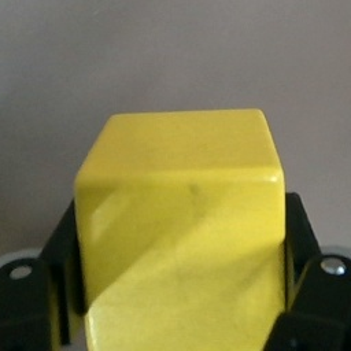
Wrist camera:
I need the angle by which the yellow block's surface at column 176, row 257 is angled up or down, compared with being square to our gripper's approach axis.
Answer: 0°.
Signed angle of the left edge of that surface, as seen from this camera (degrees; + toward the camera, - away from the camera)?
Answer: -5
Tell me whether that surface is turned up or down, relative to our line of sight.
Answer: Down.
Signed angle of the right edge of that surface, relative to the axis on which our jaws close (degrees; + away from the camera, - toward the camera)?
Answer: 0
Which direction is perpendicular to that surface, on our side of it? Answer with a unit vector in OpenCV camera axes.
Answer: x=-0.07, y=0.38, z=-0.92
